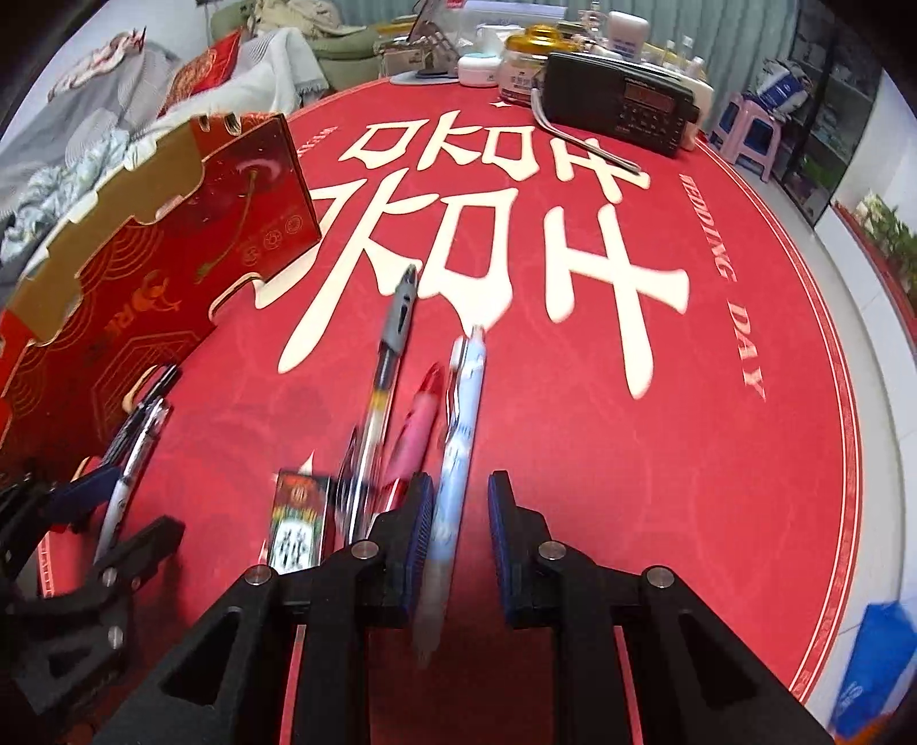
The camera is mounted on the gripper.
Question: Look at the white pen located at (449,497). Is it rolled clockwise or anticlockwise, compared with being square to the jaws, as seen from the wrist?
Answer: clockwise

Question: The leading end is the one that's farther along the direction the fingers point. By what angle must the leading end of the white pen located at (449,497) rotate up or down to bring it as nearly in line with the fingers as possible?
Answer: turn it 53 deg down

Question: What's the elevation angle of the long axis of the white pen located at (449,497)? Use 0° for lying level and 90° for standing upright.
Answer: 4 deg

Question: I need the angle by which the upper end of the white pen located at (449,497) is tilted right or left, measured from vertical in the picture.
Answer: 9 deg right

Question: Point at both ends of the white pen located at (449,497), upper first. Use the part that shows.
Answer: (474,326) and (423,667)

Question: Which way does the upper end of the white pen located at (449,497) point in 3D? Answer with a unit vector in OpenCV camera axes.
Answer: x=0.14, y=-0.89, z=0.43

